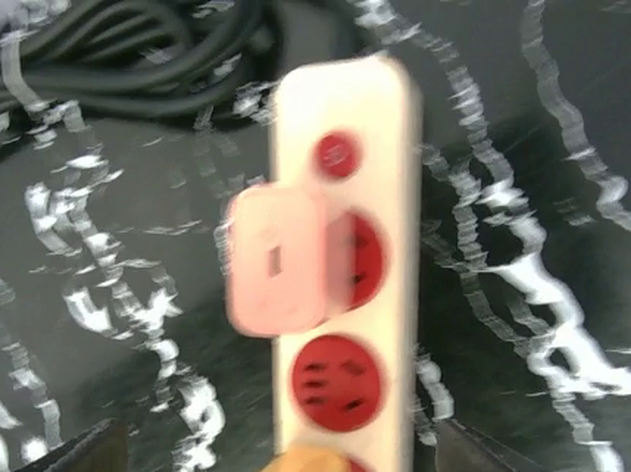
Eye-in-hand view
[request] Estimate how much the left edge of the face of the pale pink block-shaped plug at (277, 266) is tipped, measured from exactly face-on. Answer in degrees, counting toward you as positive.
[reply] -17
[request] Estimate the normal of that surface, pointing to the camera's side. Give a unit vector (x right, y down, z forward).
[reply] (-0.23, -0.01, -0.97)
